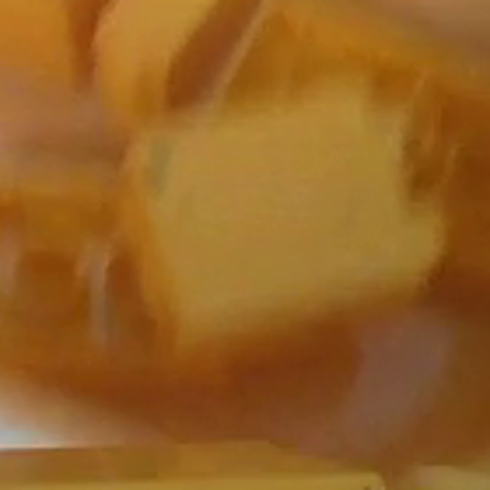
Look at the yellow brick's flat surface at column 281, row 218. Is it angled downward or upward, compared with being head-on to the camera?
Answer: Upward
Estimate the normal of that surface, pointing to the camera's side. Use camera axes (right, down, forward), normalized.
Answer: x=0.11, y=-0.26, z=-0.96
